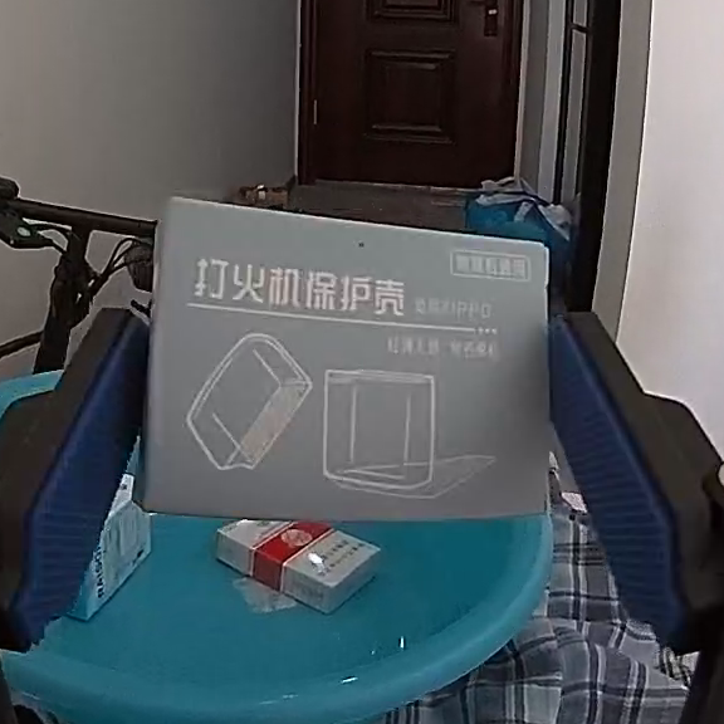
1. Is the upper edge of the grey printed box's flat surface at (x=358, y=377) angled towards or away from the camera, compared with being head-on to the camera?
away from the camera
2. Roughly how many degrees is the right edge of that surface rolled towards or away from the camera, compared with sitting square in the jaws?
5 degrees away from the camera
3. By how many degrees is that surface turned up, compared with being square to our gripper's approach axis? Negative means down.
42
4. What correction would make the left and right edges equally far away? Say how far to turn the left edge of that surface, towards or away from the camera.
turn it 7 degrees away from the camera
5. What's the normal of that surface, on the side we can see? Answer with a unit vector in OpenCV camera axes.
(0.12, -0.16, -0.98)
